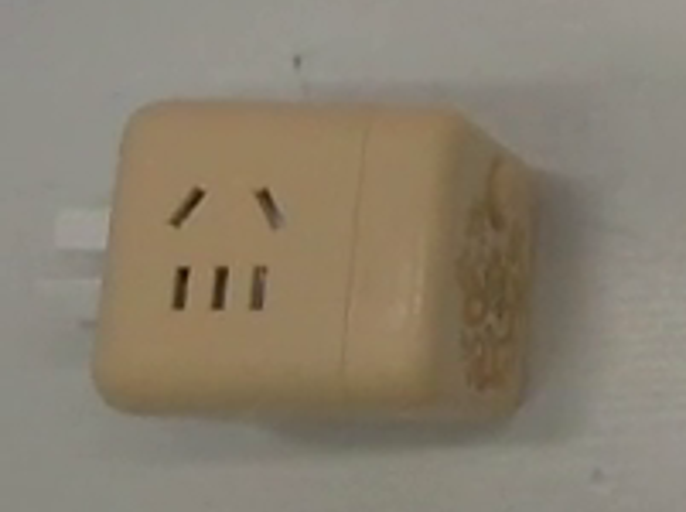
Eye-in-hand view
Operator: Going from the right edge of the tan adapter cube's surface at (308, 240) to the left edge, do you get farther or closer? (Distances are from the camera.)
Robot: Farther
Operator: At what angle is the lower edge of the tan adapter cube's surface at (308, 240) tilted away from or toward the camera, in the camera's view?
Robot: Toward the camera by 12°
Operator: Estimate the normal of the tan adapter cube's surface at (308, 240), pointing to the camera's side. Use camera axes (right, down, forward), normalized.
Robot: [-0.36, -0.18, -0.92]
